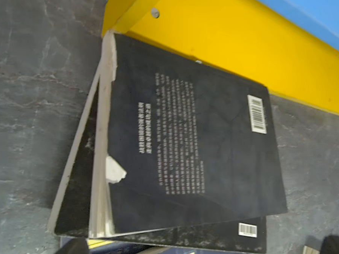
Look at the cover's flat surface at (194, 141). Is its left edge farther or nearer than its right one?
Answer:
nearer
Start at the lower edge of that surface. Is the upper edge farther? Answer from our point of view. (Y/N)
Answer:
Y
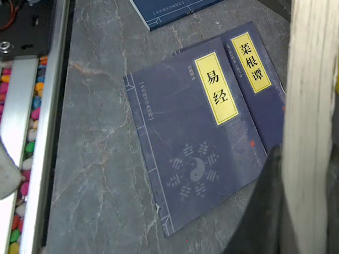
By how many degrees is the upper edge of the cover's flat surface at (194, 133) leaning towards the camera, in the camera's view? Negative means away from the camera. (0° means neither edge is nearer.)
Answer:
-7
